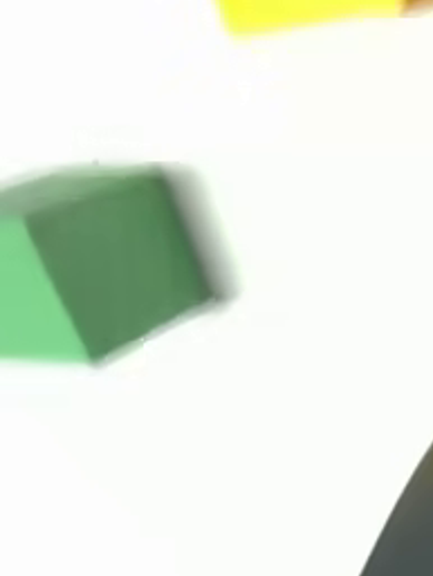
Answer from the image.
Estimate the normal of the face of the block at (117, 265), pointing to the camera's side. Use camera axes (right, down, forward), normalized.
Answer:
x=0.69, y=-0.03, z=-0.72
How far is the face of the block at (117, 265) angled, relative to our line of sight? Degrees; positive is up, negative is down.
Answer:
3
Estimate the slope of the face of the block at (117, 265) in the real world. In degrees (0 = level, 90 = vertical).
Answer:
90 deg
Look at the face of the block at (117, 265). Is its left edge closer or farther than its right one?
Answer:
Closer
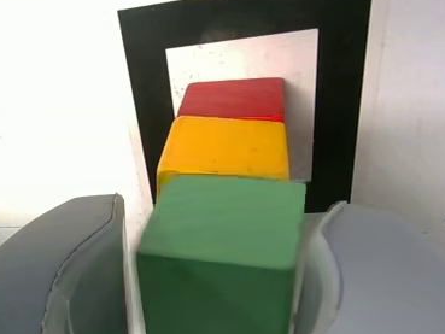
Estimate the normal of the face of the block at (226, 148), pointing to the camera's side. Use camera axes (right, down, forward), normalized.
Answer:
x=0.05, y=-0.86, z=-0.51
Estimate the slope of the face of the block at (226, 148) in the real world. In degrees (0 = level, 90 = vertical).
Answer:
89 deg
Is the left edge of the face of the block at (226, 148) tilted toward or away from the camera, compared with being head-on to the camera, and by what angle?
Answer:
6 deg toward
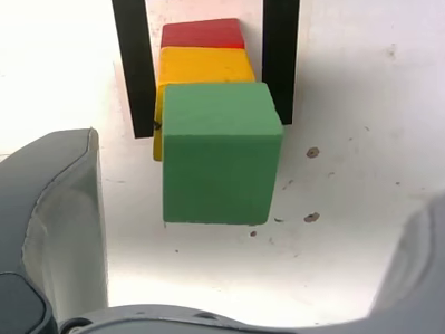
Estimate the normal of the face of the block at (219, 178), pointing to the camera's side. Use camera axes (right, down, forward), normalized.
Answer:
x=0.08, y=0.54, z=-0.84
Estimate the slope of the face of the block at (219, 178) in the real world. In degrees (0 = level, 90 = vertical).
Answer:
3 deg
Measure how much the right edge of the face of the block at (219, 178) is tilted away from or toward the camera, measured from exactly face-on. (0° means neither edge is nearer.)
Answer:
5 deg away
